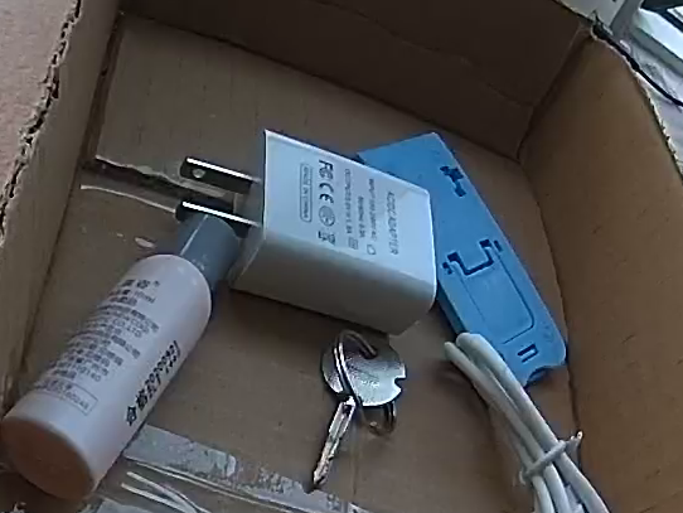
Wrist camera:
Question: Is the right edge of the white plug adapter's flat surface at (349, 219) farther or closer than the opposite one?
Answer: farther

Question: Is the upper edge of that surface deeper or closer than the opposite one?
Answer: deeper

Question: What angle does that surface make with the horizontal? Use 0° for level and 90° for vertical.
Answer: 10 deg

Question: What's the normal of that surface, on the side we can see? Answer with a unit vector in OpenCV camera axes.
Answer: [0.47, -0.48, -0.74]

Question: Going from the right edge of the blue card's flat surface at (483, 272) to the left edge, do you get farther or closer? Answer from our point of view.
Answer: closer

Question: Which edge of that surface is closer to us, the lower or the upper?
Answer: lower

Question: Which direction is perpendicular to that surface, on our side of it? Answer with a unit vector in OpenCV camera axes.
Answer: [0.45, -0.51, -0.73]

